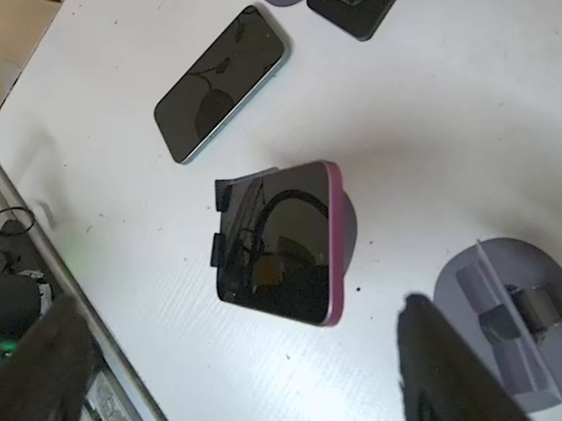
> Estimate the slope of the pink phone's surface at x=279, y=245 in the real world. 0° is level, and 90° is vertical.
35 degrees
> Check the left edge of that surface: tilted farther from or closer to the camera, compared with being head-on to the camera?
Farther
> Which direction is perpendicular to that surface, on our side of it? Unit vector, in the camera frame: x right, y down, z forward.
(-0.89, -0.08, -0.46)
